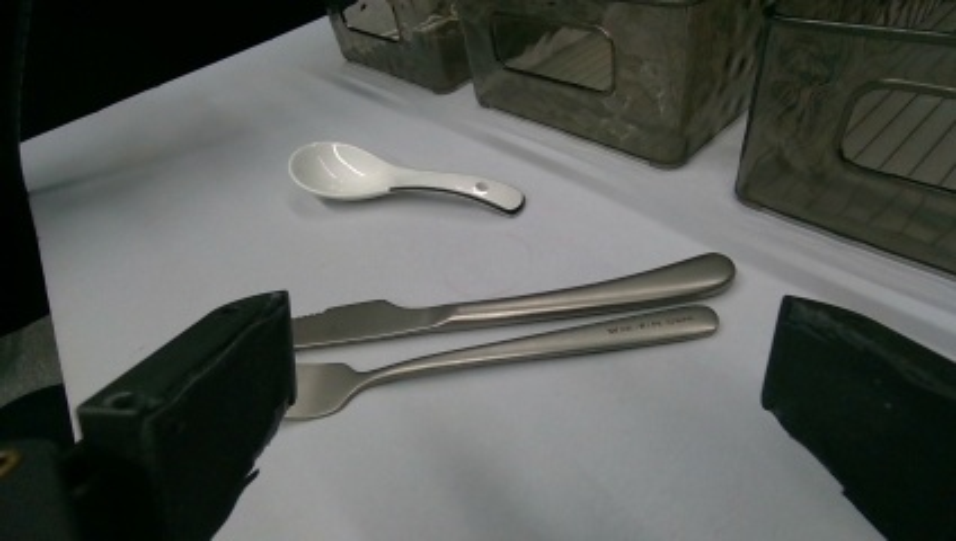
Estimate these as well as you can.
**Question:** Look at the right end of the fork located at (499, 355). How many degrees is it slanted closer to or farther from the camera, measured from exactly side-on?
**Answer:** 7° closer

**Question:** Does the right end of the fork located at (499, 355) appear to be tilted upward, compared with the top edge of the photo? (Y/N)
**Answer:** Y

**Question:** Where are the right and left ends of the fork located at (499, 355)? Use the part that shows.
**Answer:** (718, 317) and (282, 391)

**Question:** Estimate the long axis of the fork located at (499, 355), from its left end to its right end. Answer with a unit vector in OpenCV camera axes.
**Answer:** (0.98, -0.19, -0.11)

